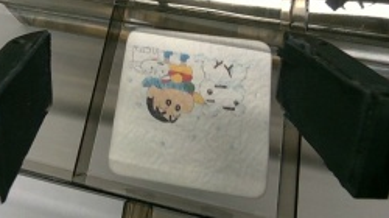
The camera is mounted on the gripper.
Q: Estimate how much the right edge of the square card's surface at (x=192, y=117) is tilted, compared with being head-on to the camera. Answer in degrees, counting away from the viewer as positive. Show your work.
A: Normal (right, down, forward): (0.05, -0.09, -1.00)
Result: 2
